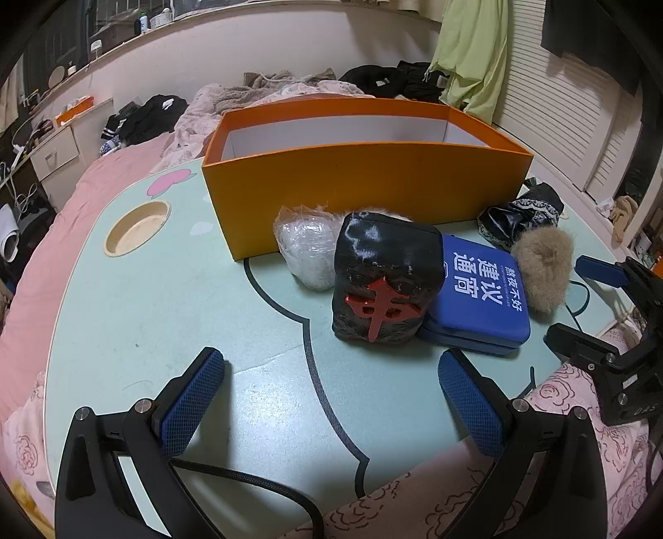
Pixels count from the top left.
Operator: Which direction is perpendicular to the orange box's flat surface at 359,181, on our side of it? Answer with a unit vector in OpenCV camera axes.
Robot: [0.25, 0.74, -0.62]
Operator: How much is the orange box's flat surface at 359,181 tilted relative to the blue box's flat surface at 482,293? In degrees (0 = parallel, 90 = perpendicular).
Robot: 89 degrees.
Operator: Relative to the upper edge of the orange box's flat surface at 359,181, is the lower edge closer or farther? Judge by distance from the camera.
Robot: Farther.
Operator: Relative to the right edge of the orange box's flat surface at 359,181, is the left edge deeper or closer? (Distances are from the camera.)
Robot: Closer.
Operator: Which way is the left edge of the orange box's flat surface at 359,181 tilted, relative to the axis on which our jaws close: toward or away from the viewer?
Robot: Toward.
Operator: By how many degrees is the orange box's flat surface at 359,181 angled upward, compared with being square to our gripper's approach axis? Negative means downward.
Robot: -36
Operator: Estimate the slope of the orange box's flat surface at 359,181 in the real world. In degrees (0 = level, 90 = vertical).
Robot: 89 degrees.
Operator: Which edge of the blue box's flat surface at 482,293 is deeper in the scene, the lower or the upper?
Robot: Upper.
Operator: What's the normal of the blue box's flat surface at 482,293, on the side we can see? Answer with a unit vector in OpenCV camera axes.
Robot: [0.02, -0.64, -0.77]
